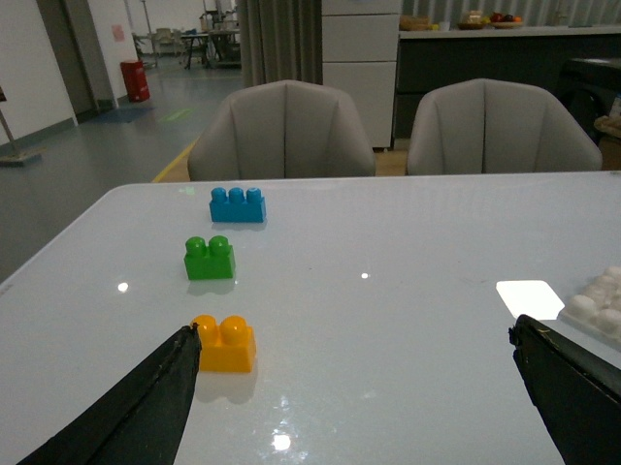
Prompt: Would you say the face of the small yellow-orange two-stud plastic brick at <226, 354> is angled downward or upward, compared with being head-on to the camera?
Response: Down

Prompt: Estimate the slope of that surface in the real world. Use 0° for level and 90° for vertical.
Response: 85°

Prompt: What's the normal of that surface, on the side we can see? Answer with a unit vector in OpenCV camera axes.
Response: [-0.04, 0.40, -0.92]

